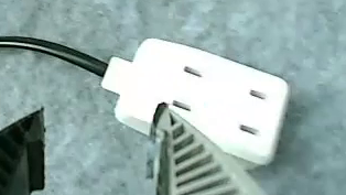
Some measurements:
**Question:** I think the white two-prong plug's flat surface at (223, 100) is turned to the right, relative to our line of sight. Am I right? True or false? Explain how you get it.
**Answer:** Normal (right, down, forward): (0.13, -0.09, -0.99)
Result: True

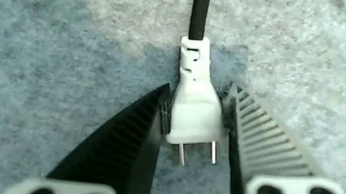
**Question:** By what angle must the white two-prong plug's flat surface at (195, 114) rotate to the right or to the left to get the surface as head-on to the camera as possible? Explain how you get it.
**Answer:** Normal (right, down, forward): (-0.08, 0.40, -0.91)
Result: Turn it right by 1 degree

